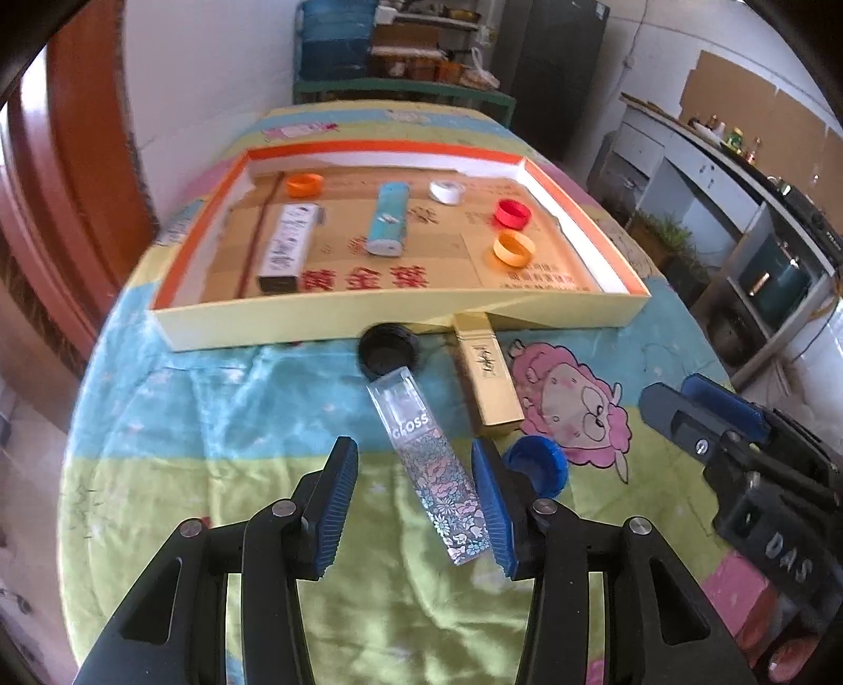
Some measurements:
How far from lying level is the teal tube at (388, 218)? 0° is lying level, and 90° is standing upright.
3 deg
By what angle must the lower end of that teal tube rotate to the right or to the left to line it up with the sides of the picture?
turn it 9 deg right
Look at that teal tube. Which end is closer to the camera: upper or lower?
lower
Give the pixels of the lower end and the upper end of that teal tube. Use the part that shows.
(383, 256) and (394, 181)
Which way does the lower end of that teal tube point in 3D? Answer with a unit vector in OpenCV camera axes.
[-0.01, 0.83, -0.56]
